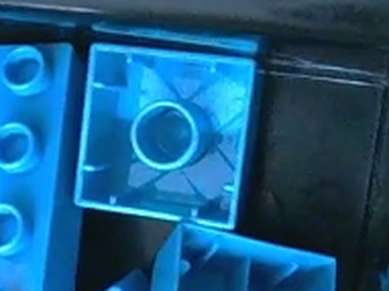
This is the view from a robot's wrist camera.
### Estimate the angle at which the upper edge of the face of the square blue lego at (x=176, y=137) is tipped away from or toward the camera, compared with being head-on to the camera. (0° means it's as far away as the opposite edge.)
1 deg away from the camera.

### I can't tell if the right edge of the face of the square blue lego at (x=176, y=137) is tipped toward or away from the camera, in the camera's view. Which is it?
Toward the camera.

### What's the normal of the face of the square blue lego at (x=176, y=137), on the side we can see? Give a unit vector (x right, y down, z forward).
x=-0.16, y=-0.01, z=-0.99

